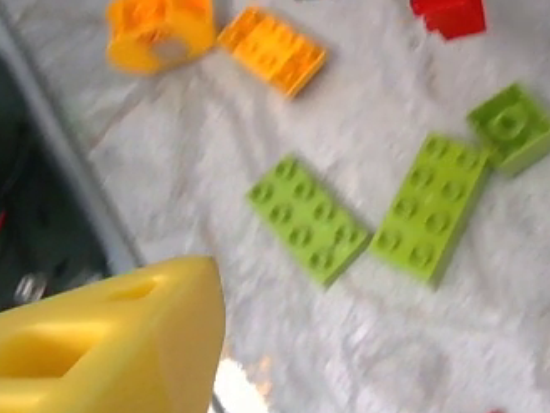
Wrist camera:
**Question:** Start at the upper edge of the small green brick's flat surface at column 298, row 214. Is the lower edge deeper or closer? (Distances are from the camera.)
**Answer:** closer

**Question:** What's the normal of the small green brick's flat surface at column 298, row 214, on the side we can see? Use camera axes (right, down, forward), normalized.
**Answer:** x=-0.36, y=-0.31, z=-0.88

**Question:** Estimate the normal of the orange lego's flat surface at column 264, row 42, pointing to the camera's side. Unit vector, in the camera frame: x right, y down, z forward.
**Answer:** x=-0.39, y=-0.24, z=-0.89

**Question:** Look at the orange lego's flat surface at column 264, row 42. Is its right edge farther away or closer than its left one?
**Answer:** closer

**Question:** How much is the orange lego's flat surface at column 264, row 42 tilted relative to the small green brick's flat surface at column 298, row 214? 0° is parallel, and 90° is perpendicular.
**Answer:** 5 deg

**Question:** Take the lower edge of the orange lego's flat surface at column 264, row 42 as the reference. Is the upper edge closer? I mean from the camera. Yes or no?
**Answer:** no

